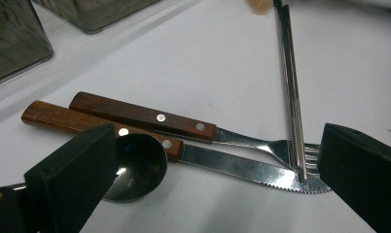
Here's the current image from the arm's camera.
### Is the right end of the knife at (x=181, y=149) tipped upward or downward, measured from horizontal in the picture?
down

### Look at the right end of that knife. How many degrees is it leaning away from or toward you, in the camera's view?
away by 1°

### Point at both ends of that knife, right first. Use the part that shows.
(x=329, y=193) and (x=27, y=103)

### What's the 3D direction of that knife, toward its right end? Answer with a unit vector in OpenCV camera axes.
(0.96, 0.29, 0.03)

